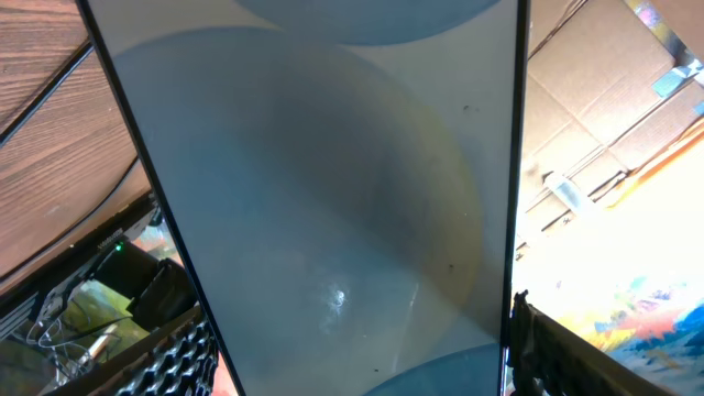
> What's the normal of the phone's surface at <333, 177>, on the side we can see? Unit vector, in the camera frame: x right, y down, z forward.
[-0.03, 0.40, -0.92]
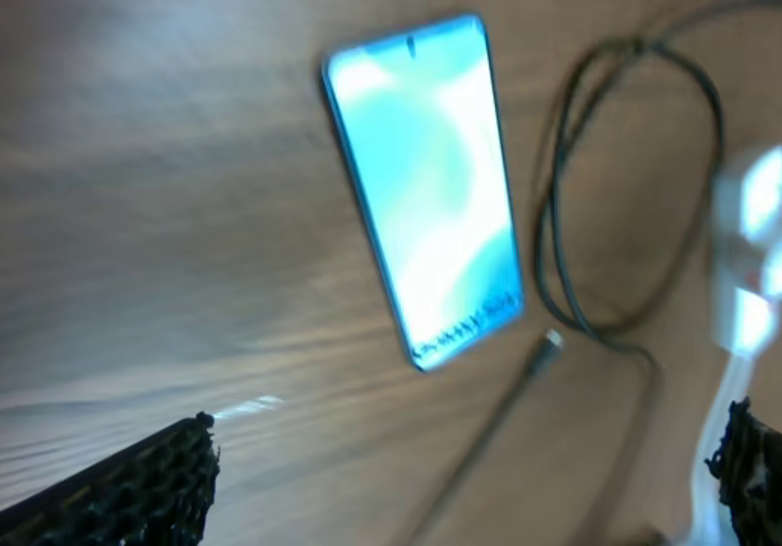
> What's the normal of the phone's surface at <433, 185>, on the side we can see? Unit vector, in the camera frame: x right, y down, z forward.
[0.46, 0.36, -0.81]
